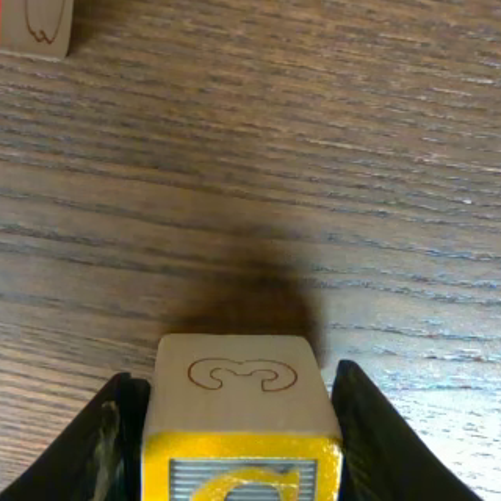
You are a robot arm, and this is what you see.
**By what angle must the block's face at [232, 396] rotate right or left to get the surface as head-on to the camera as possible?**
Turn it left by 2 degrees.

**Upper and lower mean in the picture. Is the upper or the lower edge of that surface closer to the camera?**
The lower edge.

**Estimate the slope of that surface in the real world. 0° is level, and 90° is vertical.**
87 degrees.

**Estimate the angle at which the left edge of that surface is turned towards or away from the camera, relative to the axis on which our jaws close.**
0 degrees.

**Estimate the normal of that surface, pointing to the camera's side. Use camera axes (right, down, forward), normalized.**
[0.03, -0.94, -0.35]

